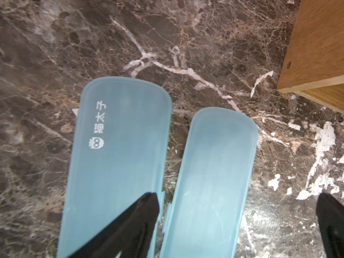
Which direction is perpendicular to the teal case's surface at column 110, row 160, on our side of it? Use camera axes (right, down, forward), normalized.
[-0.03, 0.13, -0.99]
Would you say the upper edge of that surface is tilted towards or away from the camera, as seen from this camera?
towards the camera
